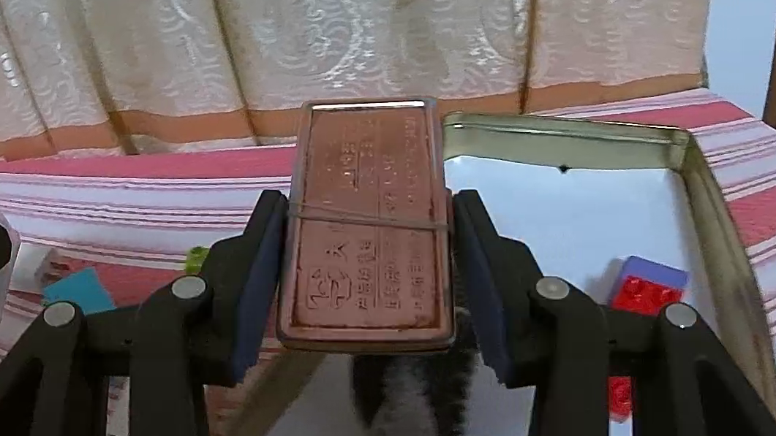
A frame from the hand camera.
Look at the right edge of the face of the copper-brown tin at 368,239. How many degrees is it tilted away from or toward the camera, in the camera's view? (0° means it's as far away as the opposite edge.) 4 degrees toward the camera
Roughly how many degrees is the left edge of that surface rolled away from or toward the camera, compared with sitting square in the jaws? 4 degrees away from the camera
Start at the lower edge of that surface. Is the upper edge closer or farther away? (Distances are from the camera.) farther away
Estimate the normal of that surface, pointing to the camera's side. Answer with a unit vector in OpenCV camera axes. [-0.03, -0.44, -0.90]
